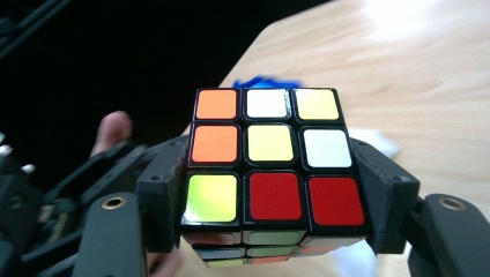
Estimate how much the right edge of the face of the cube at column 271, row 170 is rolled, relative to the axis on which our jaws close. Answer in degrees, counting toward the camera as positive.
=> -2
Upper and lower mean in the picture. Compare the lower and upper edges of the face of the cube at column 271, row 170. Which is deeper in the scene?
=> upper
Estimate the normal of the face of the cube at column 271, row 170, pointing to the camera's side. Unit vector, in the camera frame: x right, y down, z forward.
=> (0.04, -0.50, -0.86)
